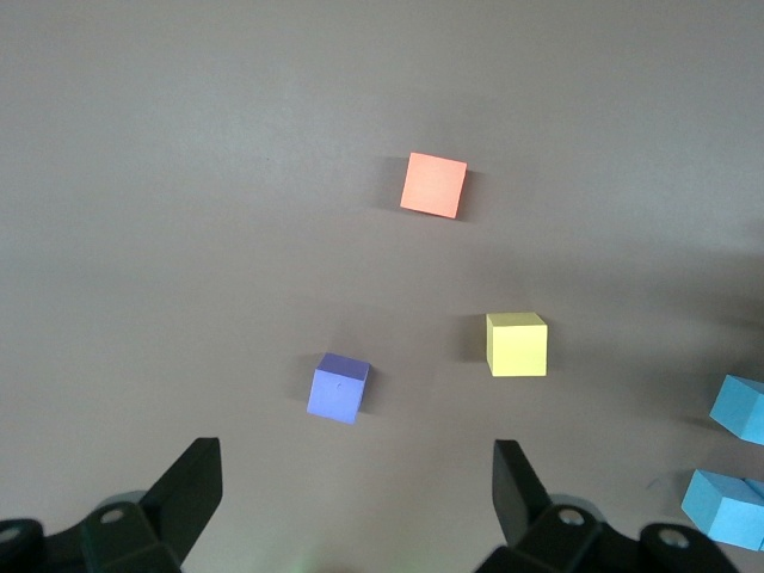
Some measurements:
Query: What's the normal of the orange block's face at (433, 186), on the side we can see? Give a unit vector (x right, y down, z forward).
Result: [-0.08, 0.18, -0.98]
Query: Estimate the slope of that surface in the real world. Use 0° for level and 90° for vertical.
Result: 1°
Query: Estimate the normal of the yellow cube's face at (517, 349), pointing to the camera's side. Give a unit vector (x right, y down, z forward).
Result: [-0.10, 0.18, -0.98]
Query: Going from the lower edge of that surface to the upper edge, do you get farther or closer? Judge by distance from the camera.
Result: closer
